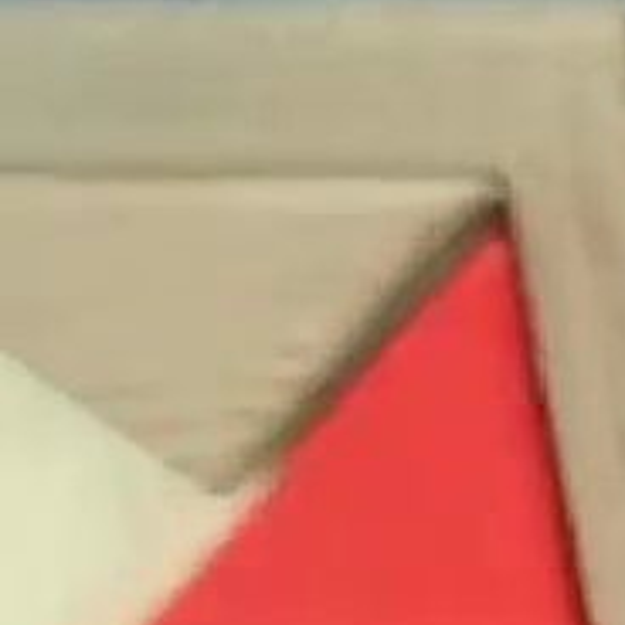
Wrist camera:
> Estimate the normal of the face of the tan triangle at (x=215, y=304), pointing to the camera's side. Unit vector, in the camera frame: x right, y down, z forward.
(-0.46, 0.33, -0.82)
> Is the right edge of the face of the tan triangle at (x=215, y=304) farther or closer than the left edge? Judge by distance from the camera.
closer
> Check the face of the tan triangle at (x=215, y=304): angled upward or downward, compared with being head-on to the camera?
downward
